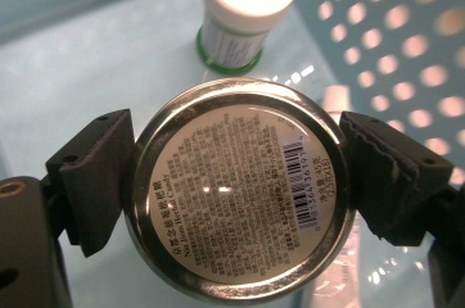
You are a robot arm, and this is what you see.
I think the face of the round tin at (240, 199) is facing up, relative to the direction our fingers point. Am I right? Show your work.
Normal (right, down, forward): [0.11, 0.11, -0.99]
Fingers: [-0.06, -0.30, 0.95]
Result: yes
